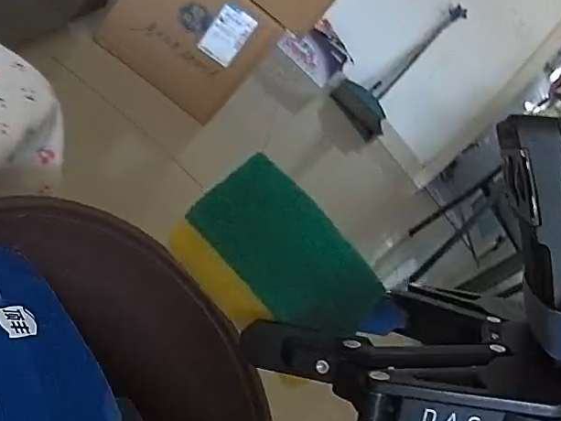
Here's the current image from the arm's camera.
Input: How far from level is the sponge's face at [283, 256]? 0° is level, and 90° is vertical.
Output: 31°.
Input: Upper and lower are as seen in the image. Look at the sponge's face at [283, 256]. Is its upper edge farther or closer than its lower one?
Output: Farther.
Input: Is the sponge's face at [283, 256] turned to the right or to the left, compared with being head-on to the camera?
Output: To the right.
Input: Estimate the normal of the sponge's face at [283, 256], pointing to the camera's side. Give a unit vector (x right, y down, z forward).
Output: x=0.43, y=-0.46, z=-0.78
